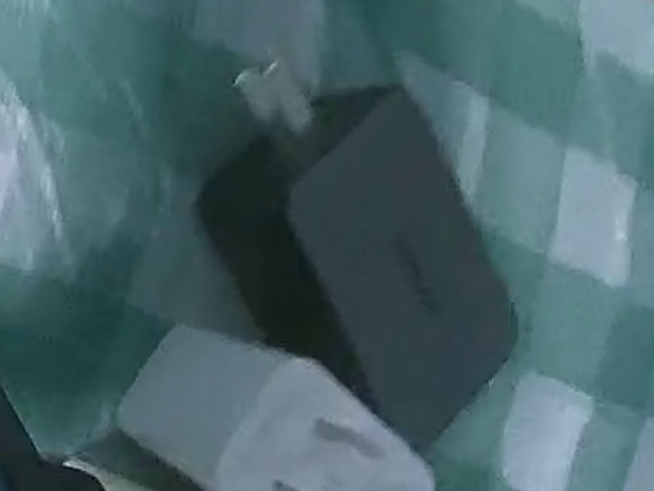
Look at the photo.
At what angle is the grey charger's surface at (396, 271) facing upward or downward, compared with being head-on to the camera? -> 3° down
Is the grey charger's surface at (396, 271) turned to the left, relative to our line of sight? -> No
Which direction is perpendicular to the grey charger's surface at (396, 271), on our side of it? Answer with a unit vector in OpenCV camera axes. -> x=0.57, y=0.02, z=-0.82
